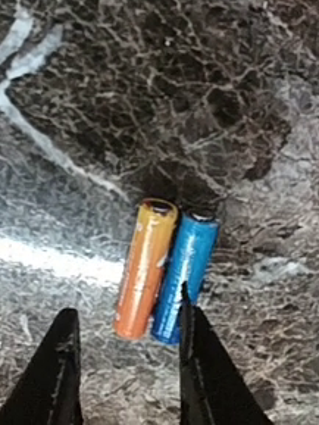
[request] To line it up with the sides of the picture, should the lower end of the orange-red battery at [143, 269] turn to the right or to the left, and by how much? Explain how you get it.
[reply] Ends: lower [126, 339]; upper [160, 199]
Result: turn it 13 degrees right
